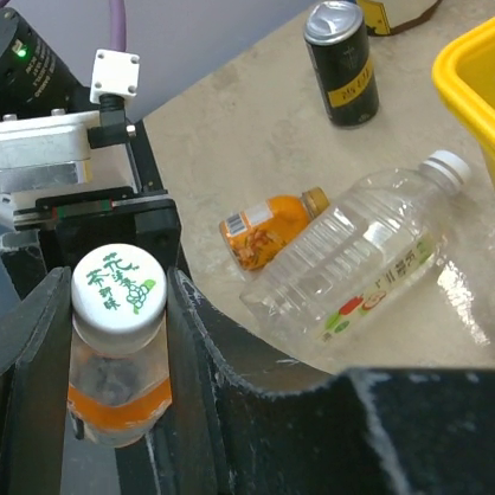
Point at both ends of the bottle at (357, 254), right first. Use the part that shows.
(465, 162) and (262, 334)

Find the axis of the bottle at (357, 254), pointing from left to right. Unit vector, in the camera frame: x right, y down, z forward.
[0.74, -0.67, 0.03]

